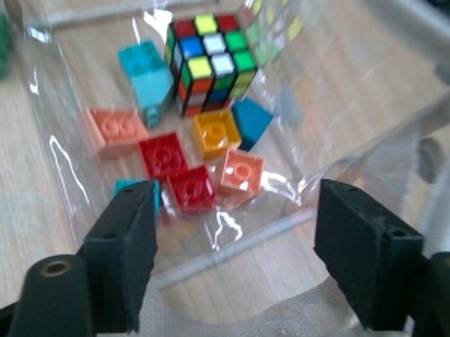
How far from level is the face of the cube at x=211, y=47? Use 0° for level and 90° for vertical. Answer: 1 degree
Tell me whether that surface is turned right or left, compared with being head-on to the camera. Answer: right
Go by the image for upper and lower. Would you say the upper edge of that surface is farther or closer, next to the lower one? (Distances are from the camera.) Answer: farther
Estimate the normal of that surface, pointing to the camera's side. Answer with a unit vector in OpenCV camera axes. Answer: x=0.26, y=-0.34, z=-0.90
